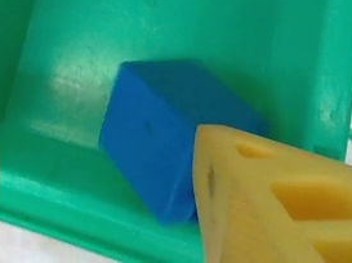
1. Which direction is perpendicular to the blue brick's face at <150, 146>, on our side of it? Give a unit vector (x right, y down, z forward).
(-0.72, -0.05, -0.69)
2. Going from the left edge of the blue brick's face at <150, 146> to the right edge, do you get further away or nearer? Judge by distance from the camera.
nearer
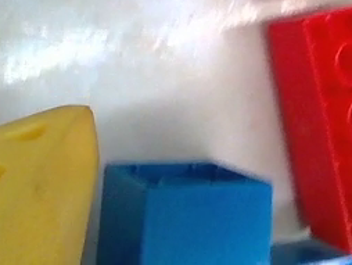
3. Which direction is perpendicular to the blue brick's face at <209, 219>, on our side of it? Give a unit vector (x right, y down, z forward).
(0.38, 0.10, -0.92)
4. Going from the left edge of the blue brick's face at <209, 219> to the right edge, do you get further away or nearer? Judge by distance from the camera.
further away
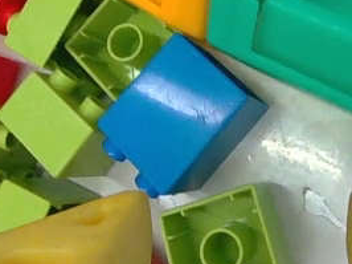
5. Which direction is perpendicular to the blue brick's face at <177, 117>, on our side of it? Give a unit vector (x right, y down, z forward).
(-0.34, -0.03, -0.94)
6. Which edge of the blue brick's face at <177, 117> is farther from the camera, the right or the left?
left
